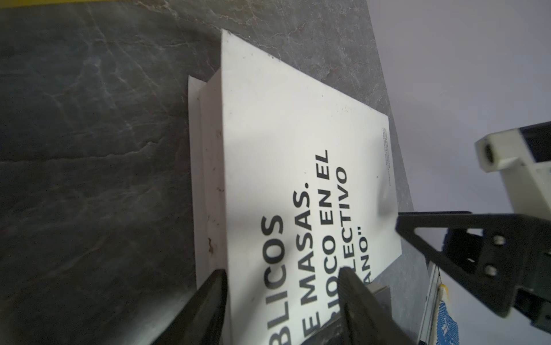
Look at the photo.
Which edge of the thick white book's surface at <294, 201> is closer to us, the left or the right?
left
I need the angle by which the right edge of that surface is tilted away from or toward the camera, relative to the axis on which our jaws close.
41 degrees away
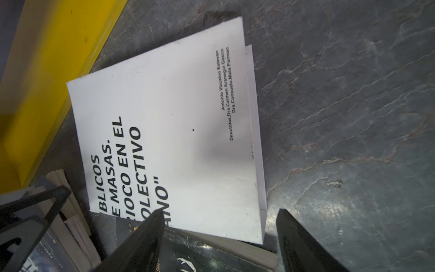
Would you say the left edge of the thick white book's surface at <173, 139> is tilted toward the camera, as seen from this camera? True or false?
false
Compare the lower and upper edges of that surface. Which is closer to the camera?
upper
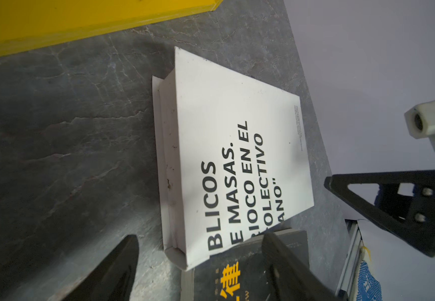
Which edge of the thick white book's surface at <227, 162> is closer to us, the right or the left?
left
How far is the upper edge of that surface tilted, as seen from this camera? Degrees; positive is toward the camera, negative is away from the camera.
-5
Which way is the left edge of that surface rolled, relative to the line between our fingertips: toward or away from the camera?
toward
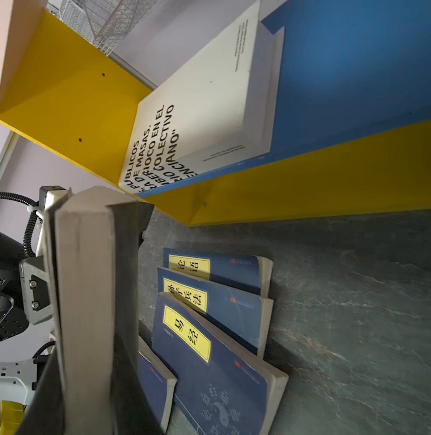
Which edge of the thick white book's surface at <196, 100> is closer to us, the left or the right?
right
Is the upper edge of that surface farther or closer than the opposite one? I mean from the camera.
farther
